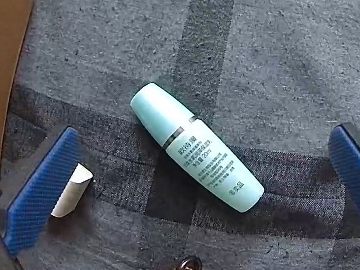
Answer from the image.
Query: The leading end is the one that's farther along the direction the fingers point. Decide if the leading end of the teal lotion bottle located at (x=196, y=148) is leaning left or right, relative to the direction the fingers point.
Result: left
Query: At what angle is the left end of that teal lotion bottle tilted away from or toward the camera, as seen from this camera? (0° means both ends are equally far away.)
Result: 1 degree away
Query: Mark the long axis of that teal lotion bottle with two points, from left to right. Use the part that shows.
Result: (x=139, y=90) and (x=255, y=203)
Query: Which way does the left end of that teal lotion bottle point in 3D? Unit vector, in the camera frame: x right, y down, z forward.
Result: (-0.70, -0.71, 0.08)
